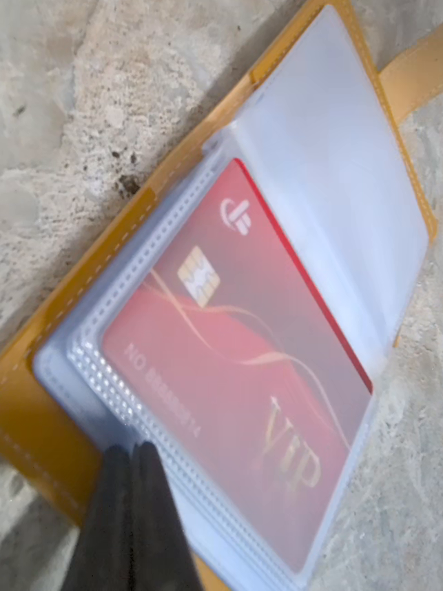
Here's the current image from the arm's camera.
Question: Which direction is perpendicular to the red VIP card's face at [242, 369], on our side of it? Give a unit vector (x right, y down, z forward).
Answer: (0.72, 0.07, -0.69)

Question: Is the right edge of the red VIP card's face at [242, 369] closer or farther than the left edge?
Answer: farther

